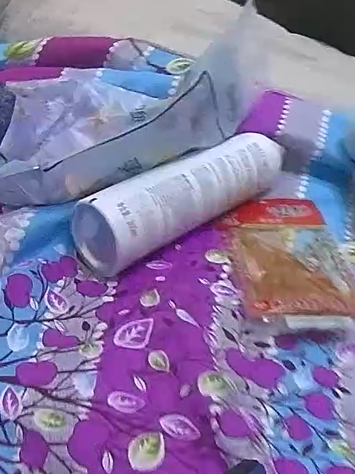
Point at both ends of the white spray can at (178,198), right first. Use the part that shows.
(283,148) and (77,253)
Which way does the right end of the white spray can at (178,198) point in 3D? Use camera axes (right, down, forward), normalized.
[0.69, -0.39, 0.61]
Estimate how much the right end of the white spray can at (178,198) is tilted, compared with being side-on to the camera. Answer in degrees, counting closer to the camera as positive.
-42
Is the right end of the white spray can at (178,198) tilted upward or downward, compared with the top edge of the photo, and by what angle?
upward by 27 deg
